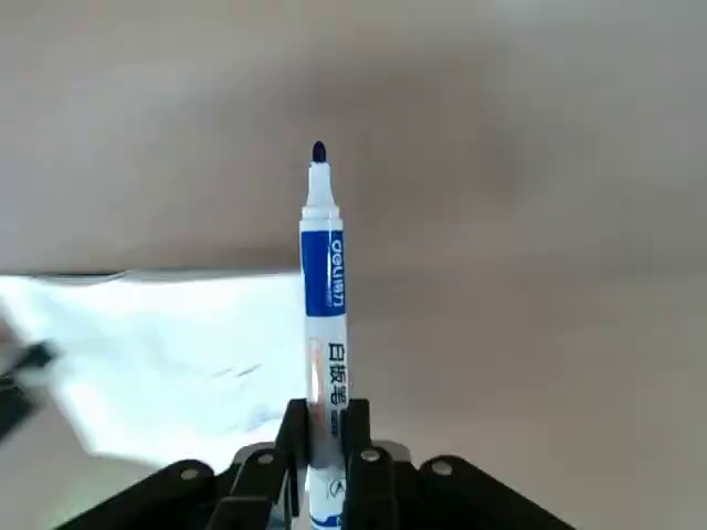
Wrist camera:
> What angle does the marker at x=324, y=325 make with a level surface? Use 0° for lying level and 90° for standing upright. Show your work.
Ends: upper x=318, y=141; lower x=332, y=529
Axis, lower to upper (right, down, forward): x=-0.03, y=-1.00, z=-0.03
Up: x=-0.25, y=0.48, z=-0.84
Result: 26 deg.
